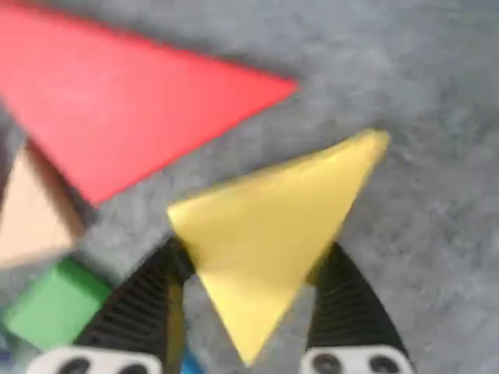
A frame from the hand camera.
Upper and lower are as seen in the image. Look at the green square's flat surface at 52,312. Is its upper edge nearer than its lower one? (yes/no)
yes

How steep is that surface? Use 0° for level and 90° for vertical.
1°

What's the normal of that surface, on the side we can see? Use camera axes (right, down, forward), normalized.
(-0.03, 0.39, -0.92)

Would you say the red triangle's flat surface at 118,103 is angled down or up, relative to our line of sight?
down

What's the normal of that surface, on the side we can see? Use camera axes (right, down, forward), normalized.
(-0.04, 0.42, -0.91)

